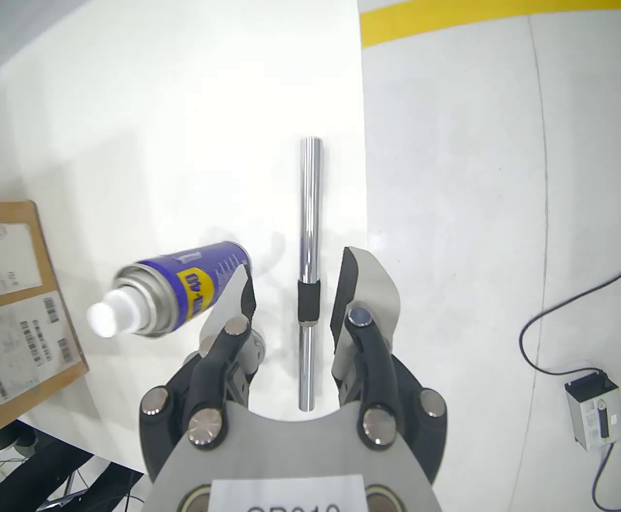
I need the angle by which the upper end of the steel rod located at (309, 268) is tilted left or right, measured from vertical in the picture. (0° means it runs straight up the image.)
1° right
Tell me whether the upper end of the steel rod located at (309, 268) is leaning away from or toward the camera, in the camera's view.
toward the camera
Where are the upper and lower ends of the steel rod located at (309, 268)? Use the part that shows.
(312, 136) and (305, 411)
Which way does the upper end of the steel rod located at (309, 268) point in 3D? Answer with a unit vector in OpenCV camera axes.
[0.02, -0.97, -0.22]
